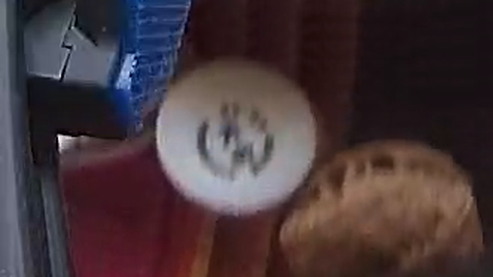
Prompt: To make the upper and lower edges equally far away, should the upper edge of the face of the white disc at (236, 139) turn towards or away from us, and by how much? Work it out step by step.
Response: Normal (right, down, forward): x=-0.21, y=-0.08, z=-0.97
Result: turn it 5° towards us

